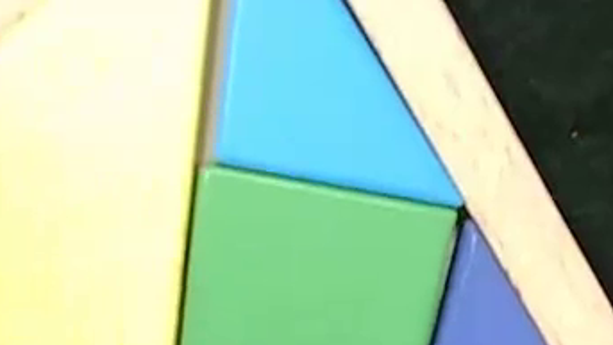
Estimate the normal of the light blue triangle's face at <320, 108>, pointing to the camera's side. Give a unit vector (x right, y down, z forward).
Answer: [-0.07, 0.06, -1.00]
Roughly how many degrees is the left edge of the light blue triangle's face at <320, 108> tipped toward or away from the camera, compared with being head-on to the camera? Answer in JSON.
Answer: {"direction": "away", "degrees": 3}
